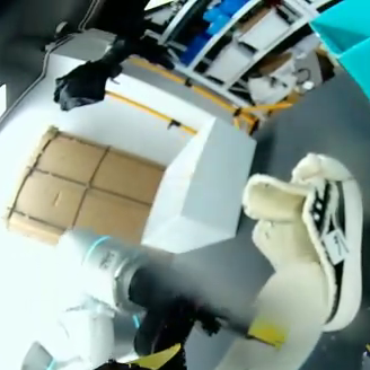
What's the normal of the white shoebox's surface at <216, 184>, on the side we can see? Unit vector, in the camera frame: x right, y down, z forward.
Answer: [0.39, -0.33, -0.86]
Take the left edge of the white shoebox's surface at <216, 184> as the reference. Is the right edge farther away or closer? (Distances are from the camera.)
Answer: farther away
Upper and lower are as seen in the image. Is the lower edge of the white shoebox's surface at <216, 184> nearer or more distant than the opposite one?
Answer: nearer
